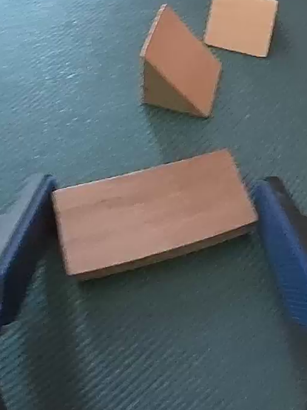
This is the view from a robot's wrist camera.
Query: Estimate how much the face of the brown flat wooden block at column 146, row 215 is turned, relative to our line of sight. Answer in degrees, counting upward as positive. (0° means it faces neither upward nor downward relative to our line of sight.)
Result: 19
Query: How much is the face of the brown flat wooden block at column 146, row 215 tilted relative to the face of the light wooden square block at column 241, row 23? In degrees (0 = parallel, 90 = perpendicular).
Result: 48 degrees
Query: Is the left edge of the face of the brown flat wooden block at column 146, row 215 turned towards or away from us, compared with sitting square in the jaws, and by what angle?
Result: 0 degrees
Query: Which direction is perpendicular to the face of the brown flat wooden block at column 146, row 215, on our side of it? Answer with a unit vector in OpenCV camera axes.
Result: (0.01, -0.36, -0.93)
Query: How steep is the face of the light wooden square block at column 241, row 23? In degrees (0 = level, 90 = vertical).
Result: 47 degrees
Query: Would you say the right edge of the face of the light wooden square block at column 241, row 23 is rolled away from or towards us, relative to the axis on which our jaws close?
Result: towards
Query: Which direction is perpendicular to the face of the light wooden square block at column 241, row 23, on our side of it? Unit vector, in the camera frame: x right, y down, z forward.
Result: (-0.24, 0.41, -0.88)
